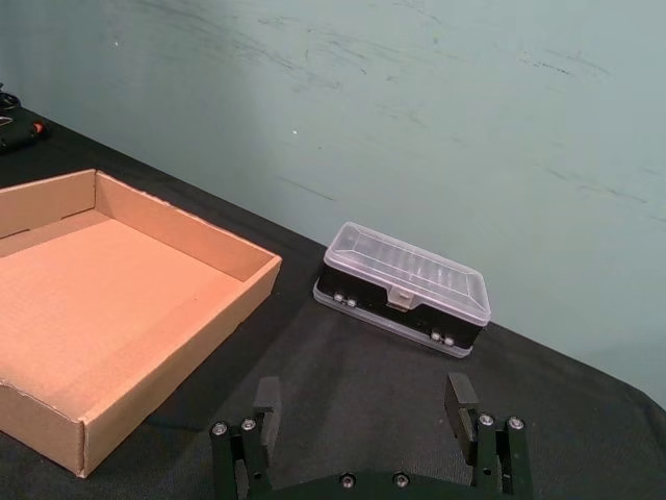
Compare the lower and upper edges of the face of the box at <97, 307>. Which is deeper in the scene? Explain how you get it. Normal (right, down, forward): [0.31, -0.84, -0.45]
Result: the upper edge
